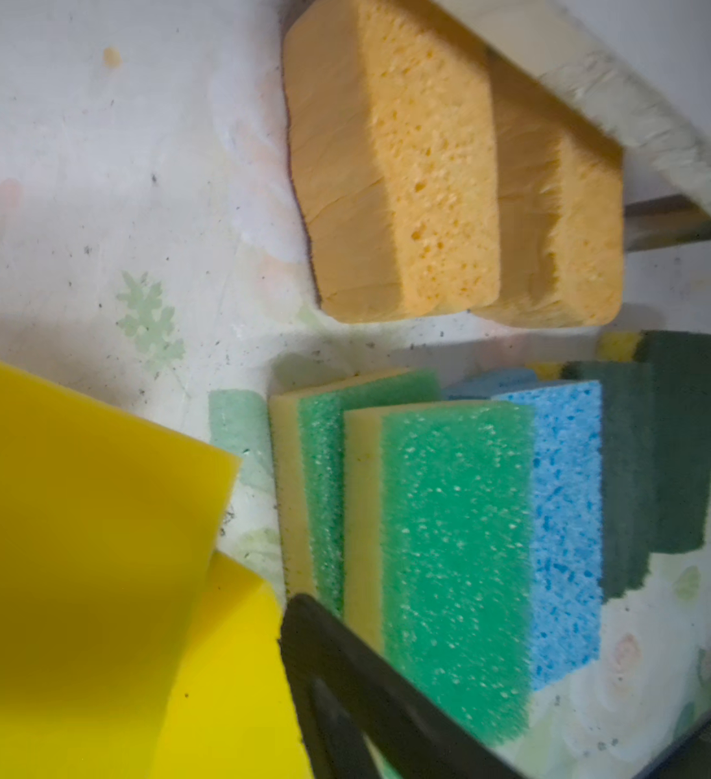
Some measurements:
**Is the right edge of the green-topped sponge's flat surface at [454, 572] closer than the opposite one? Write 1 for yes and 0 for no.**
0

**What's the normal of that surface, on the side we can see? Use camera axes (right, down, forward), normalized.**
[0.78, 0.05, -0.63]

